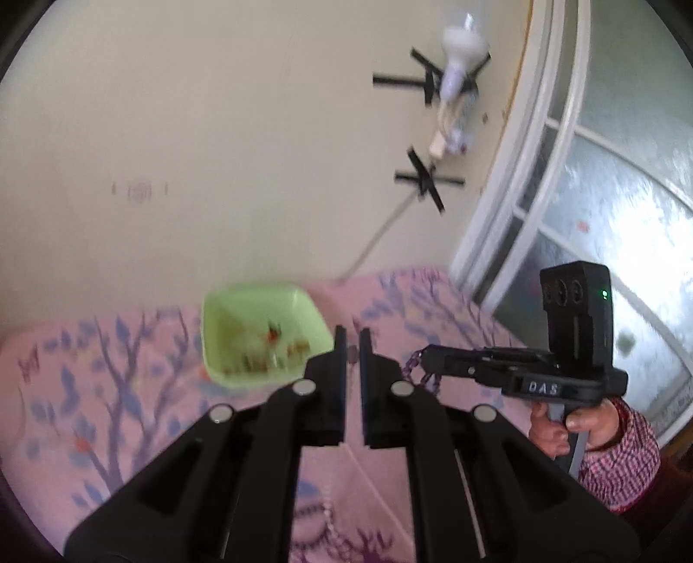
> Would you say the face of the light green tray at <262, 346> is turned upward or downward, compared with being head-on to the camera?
up
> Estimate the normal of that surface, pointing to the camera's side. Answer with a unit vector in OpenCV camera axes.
(0.22, -0.82, -0.53)
